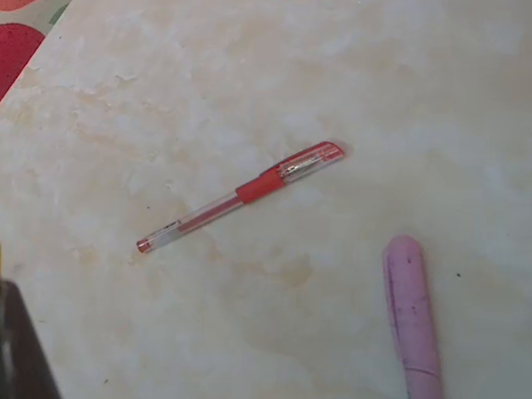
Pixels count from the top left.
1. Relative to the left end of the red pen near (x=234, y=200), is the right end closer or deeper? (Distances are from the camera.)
closer
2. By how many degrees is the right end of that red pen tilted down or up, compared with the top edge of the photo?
28° up
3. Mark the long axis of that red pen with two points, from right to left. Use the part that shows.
(x=339, y=145) and (x=138, y=250)
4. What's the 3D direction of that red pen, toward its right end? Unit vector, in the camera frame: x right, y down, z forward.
(0.84, -0.49, -0.25)
